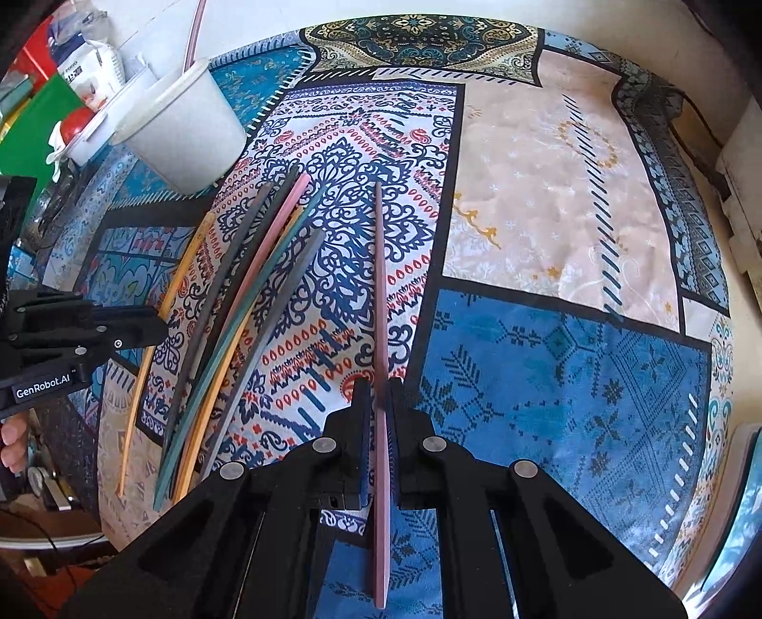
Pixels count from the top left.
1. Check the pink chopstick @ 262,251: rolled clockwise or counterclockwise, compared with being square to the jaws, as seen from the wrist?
CW
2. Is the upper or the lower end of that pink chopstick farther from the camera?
upper
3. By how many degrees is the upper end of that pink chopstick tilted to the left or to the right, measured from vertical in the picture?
right by 29°
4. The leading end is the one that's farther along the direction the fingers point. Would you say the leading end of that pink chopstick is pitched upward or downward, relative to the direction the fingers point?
up
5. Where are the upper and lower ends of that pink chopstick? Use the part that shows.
309,175 and 223,332
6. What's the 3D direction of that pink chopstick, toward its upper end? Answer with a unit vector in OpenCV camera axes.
(0.38, -0.90, 0.23)
